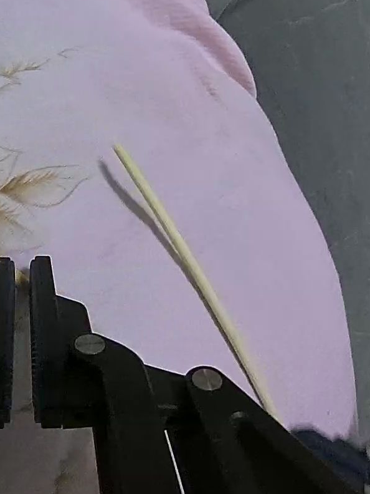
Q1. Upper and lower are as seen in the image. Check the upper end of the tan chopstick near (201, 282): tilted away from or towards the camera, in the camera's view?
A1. towards the camera

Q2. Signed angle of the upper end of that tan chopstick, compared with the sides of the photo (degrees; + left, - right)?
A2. 30

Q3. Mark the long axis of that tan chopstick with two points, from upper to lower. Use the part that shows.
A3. (114, 145) and (275, 422)

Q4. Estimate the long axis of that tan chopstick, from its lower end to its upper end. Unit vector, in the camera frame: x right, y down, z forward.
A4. [-0.54, -0.84, -0.09]

